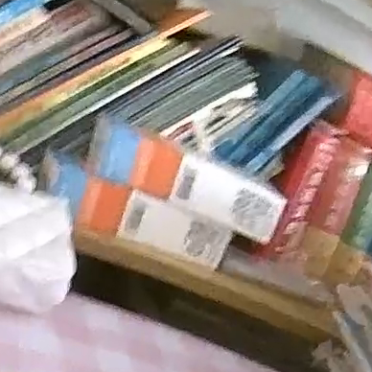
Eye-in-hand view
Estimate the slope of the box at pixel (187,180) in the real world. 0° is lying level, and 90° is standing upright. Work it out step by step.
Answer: Ends: right (279,224); left (92,142)
Axis, left to right (right, down, forward): (0.89, 0.32, 0.33)
Up: (0.38, -0.90, -0.22)
Result: 2°
